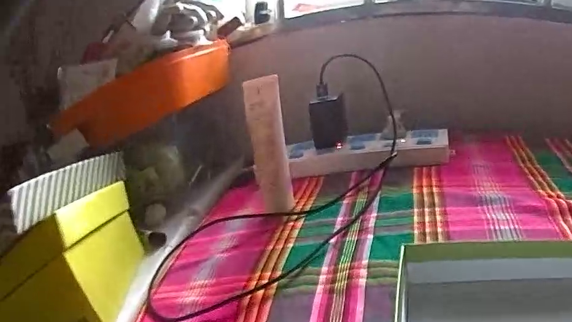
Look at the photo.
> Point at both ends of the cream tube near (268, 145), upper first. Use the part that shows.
(257, 78) and (283, 212)
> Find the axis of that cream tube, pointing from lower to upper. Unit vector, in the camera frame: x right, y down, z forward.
[-0.24, -0.95, -0.20]
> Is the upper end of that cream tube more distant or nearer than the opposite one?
Nearer.
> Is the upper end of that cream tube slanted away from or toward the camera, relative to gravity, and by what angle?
Away by 6 deg.
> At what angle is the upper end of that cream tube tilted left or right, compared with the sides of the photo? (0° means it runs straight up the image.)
Left by 11 deg.
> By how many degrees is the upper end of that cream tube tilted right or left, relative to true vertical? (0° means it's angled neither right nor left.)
0 deg.
